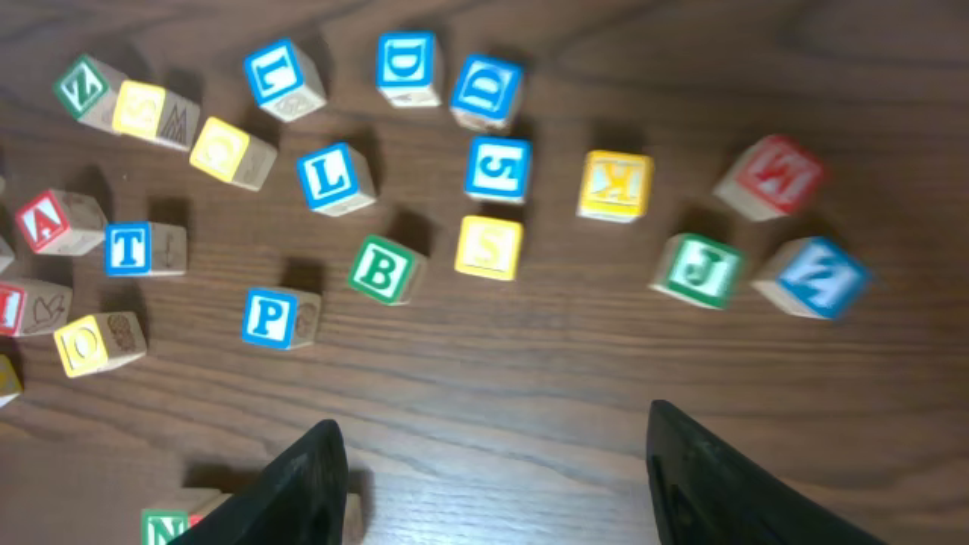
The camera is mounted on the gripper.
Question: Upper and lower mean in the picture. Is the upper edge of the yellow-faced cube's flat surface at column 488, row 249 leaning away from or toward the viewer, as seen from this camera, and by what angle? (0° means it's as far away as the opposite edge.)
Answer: Away by 3 degrees.

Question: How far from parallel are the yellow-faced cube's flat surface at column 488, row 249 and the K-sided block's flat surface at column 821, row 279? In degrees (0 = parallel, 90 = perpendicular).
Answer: 2 degrees.

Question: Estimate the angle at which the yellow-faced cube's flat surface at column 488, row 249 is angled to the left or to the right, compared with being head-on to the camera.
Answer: Left by 8 degrees.

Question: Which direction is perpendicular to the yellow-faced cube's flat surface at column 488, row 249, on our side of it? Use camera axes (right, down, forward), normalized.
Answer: [-0.15, 0.00, -0.99]

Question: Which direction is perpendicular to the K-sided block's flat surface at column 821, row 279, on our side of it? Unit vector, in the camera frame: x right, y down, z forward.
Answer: [-0.14, -0.03, -0.99]

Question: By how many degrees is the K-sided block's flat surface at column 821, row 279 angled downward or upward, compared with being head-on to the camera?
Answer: Up by 1 degree.

